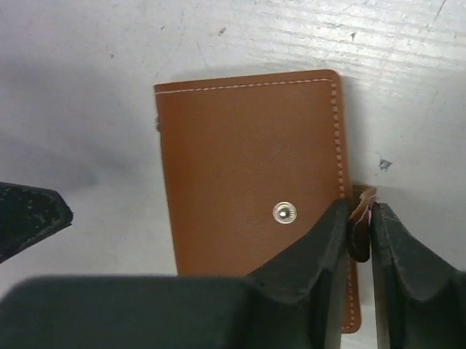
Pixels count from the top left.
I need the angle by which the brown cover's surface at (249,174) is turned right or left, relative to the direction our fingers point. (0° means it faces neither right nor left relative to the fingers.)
Left by 11°
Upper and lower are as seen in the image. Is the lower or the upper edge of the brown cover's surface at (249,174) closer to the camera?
The upper edge
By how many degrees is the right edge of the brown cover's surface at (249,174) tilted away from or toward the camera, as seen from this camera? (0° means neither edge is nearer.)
Toward the camera by 25°
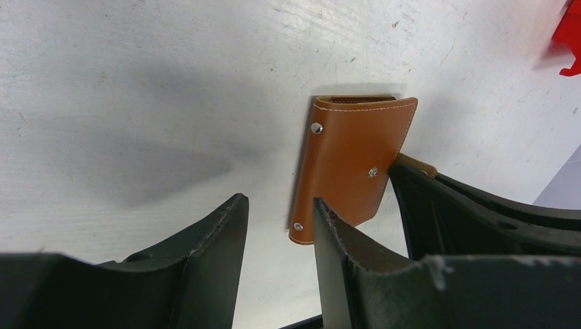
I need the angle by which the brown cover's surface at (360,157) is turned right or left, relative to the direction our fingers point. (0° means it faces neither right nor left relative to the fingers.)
Right by 27°
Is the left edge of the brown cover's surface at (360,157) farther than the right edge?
No
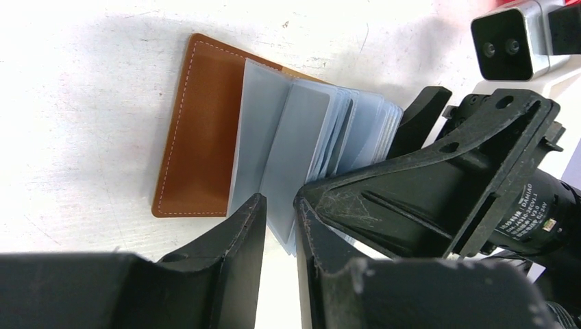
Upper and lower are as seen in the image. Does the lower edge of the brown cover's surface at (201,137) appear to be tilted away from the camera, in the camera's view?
Yes
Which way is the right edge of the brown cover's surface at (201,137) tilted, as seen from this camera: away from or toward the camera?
Away from the camera
